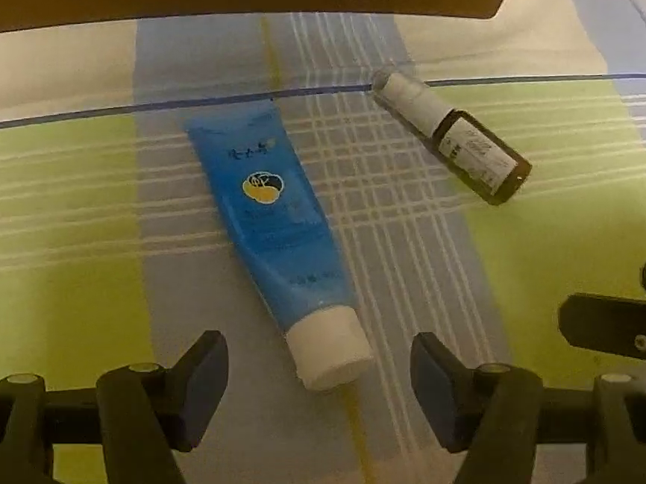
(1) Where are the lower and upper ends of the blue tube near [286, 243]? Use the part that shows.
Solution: [346, 381] and [228, 103]
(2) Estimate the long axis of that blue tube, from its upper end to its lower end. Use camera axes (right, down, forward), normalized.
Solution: (0.37, 0.79, -0.49)
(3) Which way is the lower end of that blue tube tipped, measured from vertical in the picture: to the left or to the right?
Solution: to the right
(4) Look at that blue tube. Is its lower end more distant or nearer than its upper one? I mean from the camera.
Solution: nearer
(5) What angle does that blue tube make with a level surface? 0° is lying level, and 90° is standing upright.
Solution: 11 degrees
